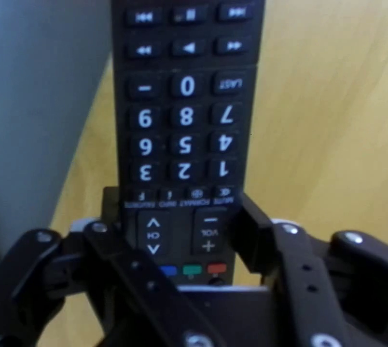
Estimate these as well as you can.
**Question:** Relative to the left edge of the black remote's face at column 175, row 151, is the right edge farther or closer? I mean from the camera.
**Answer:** farther

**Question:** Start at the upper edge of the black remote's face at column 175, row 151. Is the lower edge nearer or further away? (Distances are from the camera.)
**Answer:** further away

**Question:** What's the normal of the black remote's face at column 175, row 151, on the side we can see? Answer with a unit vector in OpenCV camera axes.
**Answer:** (0.24, 0.33, -0.91)

